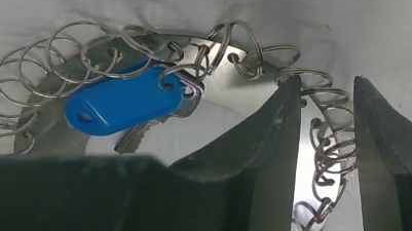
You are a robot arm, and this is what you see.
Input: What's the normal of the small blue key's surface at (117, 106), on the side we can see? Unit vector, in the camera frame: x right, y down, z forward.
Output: [-0.22, 0.47, -0.86]
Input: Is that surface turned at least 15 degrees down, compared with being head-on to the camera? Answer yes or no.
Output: yes
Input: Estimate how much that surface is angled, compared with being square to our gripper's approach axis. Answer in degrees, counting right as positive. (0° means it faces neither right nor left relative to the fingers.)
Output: 4
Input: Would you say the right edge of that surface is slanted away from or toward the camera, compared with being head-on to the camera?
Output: toward
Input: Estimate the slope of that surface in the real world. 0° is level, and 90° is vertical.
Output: 6 degrees
